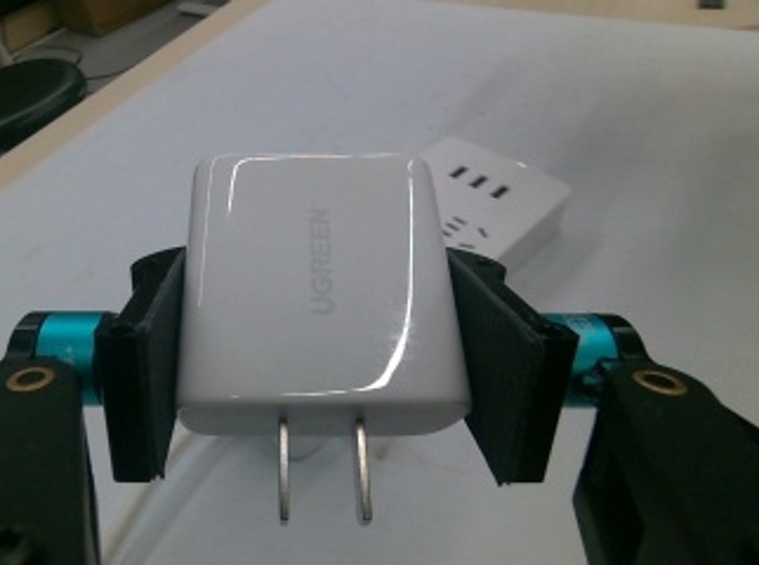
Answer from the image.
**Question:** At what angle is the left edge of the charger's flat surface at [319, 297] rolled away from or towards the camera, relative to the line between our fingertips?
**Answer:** 1° away from the camera

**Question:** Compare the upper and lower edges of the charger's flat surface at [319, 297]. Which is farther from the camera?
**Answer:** The upper edge

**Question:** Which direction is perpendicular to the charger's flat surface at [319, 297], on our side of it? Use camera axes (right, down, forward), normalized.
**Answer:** x=0.17, y=-0.48, z=-0.86

